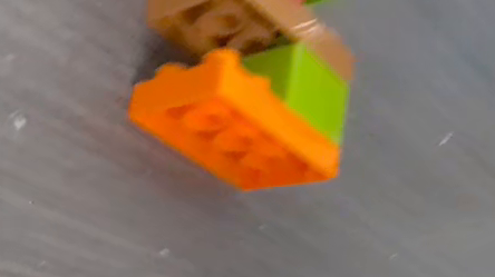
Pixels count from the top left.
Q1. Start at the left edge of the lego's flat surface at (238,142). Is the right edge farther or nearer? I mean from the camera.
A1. nearer

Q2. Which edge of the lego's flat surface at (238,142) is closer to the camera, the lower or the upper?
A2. the upper edge

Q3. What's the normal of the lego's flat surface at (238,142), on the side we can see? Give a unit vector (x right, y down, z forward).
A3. [-0.11, 0.91, -0.41]

